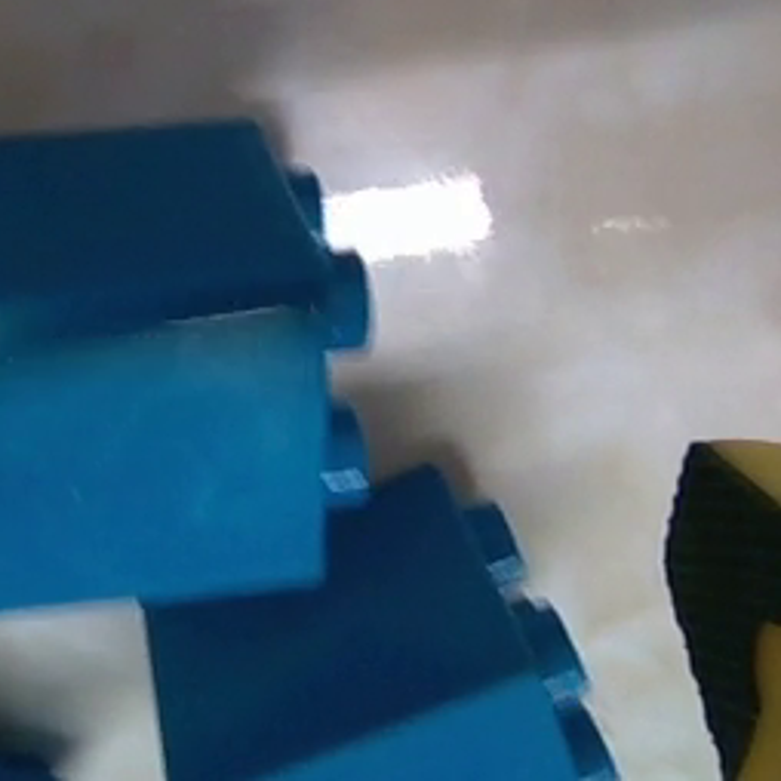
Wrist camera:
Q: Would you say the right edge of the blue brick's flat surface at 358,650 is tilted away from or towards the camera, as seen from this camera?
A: Towards
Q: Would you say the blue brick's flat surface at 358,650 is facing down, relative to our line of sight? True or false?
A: False
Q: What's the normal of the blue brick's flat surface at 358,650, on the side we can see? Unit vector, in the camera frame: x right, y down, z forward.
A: (-0.26, -0.74, -0.62)
